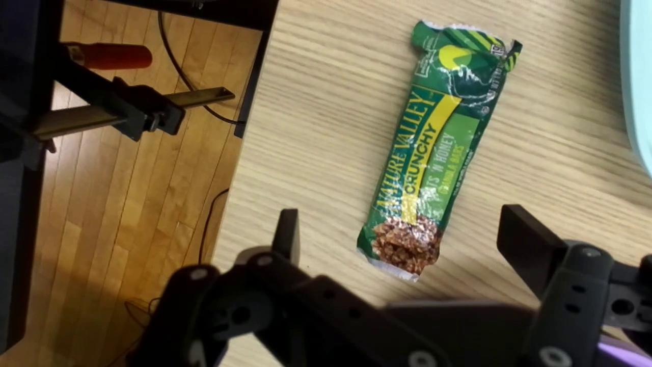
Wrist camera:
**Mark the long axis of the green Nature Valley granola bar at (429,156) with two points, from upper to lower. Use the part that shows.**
(472,28) and (390,273)

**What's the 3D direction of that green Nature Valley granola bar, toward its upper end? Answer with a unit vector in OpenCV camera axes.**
x=0.22, y=-0.91, z=-0.35

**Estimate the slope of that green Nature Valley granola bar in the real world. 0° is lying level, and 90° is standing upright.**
1°

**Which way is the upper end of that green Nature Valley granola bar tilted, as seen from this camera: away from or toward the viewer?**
Toward the viewer

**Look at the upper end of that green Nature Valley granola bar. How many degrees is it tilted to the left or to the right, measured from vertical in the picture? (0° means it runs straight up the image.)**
19° to the right

